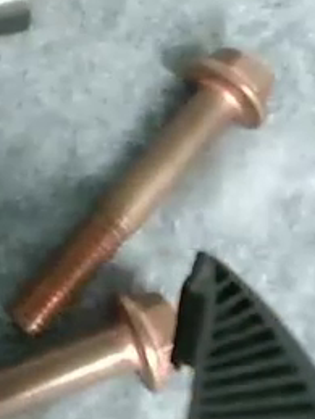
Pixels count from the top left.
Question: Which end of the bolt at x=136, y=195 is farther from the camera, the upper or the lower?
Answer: Upper.

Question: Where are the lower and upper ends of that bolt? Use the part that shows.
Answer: x=21, y=327 and x=256, y=58

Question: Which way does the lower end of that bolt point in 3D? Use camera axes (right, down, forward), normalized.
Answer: x=-0.63, y=0.74, z=-0.23

